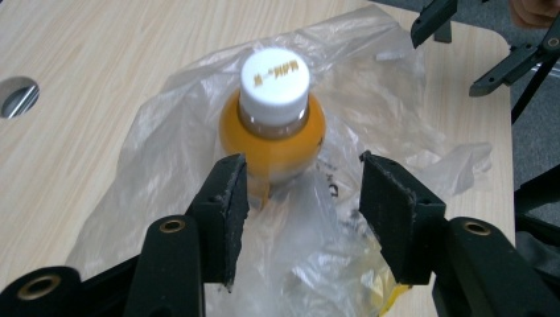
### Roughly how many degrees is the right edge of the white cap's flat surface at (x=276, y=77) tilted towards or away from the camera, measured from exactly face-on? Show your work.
Normal (right, down, forward): x=0.07, y=-0.32, z=-0.95
Result: away by 4°

